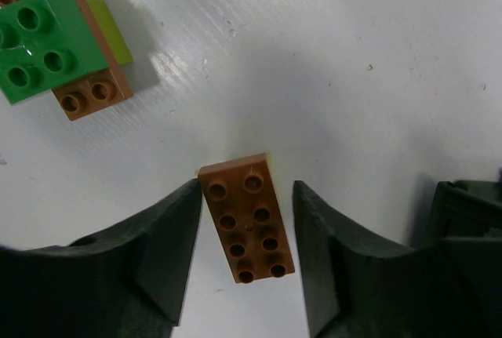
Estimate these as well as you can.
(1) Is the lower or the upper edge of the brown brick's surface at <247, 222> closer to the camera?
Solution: the upper edge
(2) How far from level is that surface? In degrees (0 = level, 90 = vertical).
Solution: 6 deg
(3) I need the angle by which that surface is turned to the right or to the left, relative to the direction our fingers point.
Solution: 0 deg
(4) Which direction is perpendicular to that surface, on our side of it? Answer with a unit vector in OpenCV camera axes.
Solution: x=-0.03, y=0.34, z=-0.94
